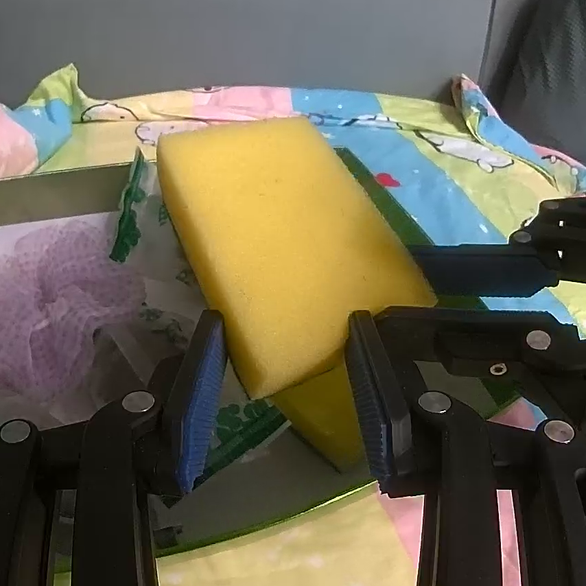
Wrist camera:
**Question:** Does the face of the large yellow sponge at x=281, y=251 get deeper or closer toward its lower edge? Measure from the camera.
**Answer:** Closer.

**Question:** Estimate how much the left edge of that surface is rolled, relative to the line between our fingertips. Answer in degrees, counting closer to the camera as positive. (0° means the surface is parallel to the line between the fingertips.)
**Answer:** 13

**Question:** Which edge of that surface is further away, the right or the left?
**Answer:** Right.

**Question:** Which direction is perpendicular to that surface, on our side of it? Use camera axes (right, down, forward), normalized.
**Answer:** (0.25, -0.44, -0.86)

